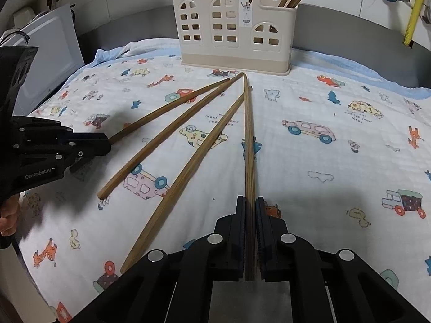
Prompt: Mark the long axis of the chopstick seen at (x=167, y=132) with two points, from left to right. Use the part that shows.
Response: (x=99, y=199) and (x=243, y=73)

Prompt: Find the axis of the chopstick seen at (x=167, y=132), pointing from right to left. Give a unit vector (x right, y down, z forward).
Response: x=-0.60, y=0.67, z=-0.44

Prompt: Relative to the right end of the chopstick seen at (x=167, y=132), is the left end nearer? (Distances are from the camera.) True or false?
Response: True

